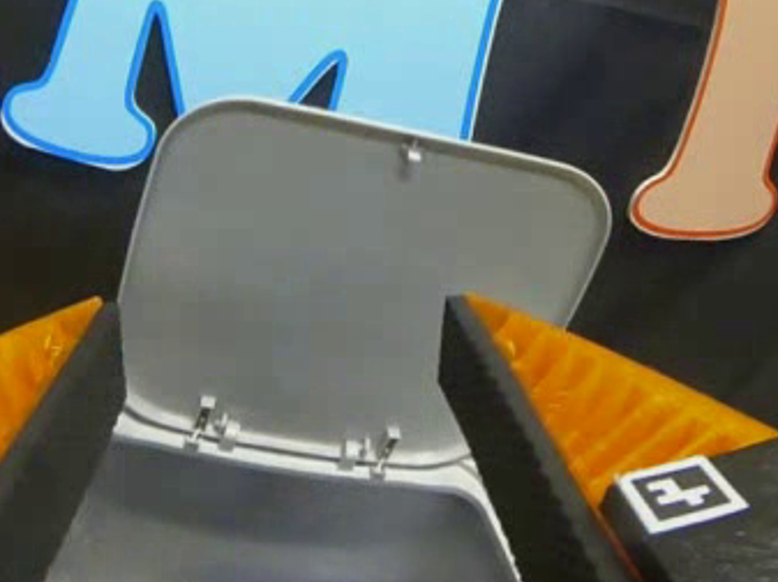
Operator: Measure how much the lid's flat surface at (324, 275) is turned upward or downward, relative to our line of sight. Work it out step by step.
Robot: Normal (right, down, forward): [0.08, 0.52, -0.85]
Result: 30° downward
